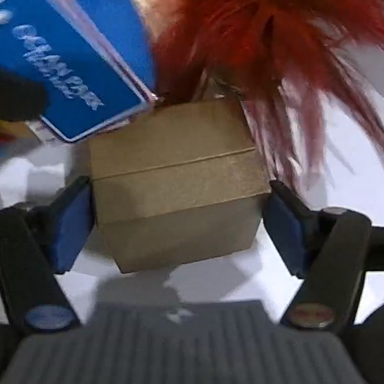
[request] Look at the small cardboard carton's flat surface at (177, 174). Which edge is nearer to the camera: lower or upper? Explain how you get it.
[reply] Normal (right, down, forward): [-0.01, -0.38, -0.93]
Result: the lower edge
